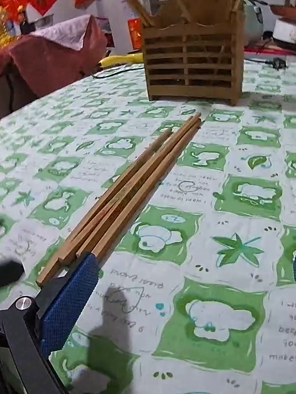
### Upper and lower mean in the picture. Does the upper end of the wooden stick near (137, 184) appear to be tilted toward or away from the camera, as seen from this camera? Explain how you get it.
Ends: upper (198, 112); lower (79, 258)
Axis, lower to upper (right, down, forward): x=0.46, y=-0.63, z=0.63
Result: Away.

